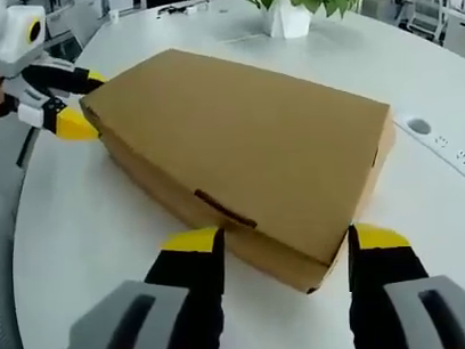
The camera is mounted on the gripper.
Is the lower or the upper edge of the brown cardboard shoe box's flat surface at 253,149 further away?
Upper
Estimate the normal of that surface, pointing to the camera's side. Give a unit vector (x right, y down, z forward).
(-0.15, -0.63, -0.76)
